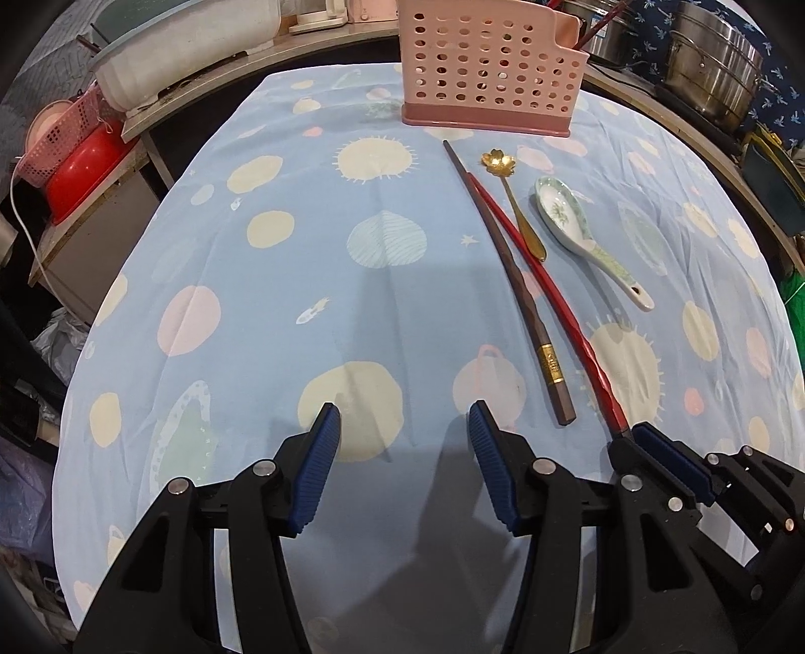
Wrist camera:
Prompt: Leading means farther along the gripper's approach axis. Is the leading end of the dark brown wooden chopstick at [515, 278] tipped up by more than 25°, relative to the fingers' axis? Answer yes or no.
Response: yes

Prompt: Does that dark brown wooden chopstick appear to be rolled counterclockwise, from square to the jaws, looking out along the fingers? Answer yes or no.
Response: yes

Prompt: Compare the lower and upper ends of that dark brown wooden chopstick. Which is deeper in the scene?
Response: the upper end

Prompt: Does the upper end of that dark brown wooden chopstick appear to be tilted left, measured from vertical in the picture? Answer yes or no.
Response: yes

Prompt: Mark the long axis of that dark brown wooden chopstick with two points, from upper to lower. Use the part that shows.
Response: [443, 140] and [568, 424]

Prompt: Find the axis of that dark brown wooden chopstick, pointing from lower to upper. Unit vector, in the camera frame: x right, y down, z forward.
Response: [-0.16, -0.86, 0.48]

